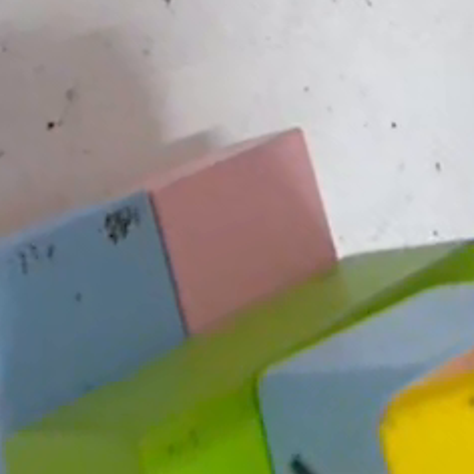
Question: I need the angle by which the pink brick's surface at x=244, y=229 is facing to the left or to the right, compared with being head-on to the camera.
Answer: 37 degrees right

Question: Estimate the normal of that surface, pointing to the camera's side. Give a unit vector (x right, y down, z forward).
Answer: [0.59, -0.10, -0.80]

